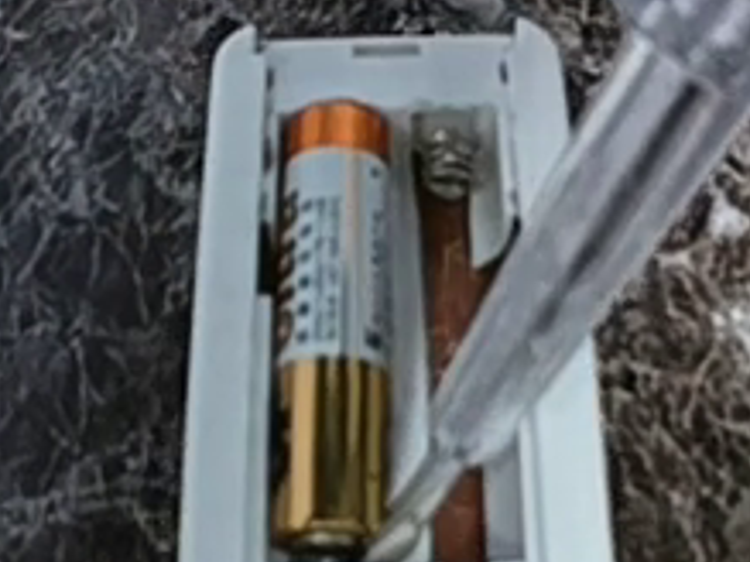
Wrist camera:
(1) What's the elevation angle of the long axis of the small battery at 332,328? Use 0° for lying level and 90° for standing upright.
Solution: 9°
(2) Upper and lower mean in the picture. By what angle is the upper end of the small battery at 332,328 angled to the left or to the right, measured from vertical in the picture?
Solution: right by 1°
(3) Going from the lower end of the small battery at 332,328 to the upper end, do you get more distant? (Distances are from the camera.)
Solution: yes
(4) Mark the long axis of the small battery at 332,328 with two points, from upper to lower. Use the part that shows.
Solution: 337,101 and 327,556
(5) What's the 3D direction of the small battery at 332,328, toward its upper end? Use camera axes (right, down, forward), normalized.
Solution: [0.00, -0.87, 0.48]
